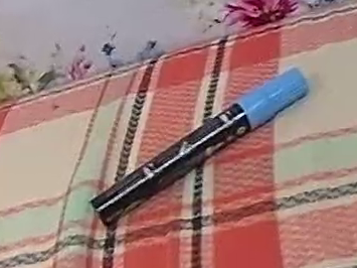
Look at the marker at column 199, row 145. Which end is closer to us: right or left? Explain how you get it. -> Ends: right column 305, row 78; left column 96, row 214
Axis, left to right (right, down, forward): [0.85, -0.52, 0.12]
Result: Left
